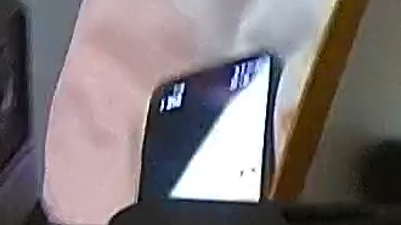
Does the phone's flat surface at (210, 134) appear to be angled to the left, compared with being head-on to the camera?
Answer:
yes
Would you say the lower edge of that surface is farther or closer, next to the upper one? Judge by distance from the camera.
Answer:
closer
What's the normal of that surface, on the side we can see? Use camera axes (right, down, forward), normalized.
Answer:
[-0.56, -0.47, -0.68]
